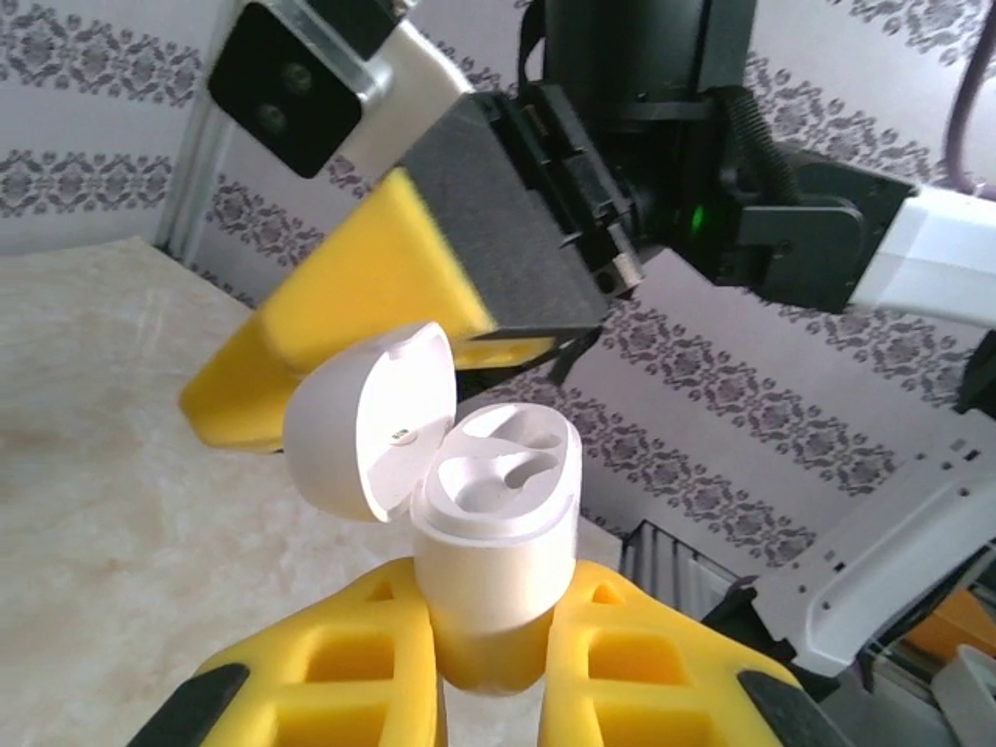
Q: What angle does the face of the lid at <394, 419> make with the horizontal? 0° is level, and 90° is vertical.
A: 55°.
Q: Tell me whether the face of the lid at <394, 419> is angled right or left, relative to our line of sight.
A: Right.
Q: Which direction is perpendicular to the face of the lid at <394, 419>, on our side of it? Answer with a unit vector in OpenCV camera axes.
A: x=0.95, y=-0.02, z=-0.31
